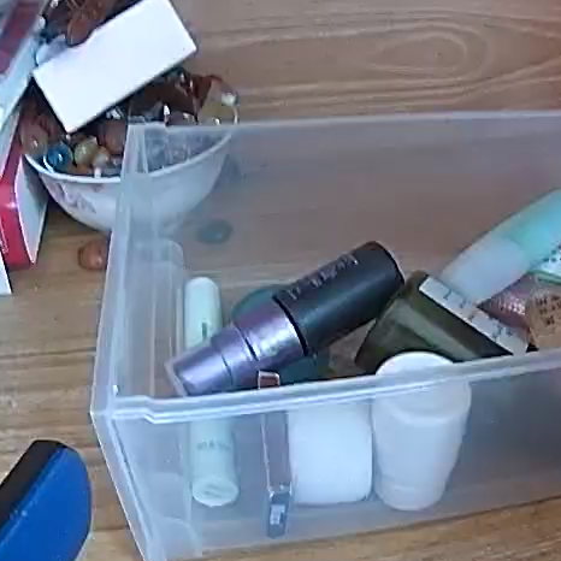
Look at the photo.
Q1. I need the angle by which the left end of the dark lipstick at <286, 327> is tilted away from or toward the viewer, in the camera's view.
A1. 6 degrees toward the viewer

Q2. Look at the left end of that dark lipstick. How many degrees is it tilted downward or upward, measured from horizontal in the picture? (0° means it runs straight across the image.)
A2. 29 degrees downward

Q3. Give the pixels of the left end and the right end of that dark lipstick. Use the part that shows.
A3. <175, 388> and <398, 265>

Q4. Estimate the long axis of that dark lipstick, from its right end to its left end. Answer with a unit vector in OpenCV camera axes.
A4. x=-0.87, y=0.47, z=-0.13

